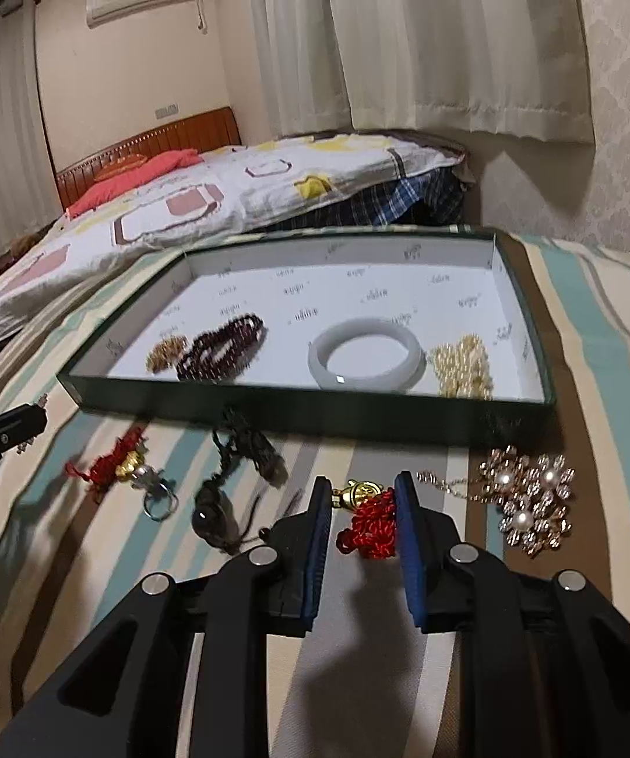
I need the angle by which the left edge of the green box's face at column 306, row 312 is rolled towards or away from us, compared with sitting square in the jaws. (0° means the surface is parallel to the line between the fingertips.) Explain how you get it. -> Normal (right, down, forward): (-0.18, -0.74, -0.64)
Line between the fingertips: (0.99, 0.00, -0.12)
Result: Away by 6°
